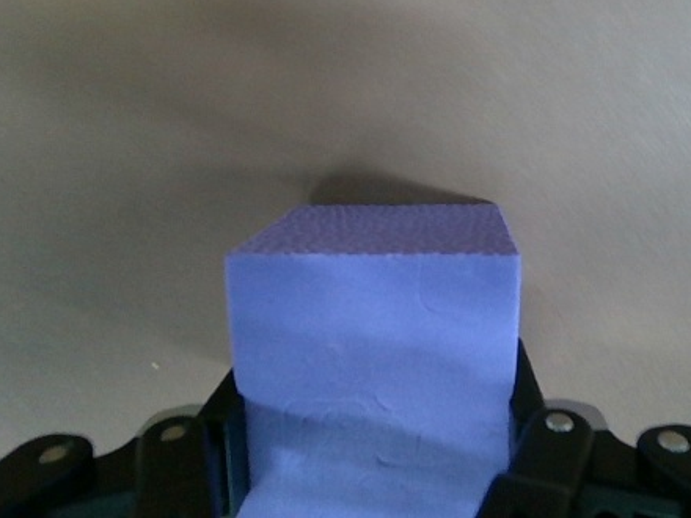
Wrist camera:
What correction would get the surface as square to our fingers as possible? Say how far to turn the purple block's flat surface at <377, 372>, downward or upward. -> turn it 4 degrees up
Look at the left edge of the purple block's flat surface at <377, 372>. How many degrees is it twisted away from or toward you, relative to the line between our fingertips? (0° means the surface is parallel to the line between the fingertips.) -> 2 degrees away
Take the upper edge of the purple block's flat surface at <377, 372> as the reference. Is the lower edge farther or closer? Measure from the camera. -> farther
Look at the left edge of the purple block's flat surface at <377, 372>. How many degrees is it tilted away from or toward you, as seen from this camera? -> 6 degrees away
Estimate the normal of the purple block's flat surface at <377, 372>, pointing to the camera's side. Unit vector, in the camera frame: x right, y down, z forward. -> (-0.15, 0.36, -0.92)
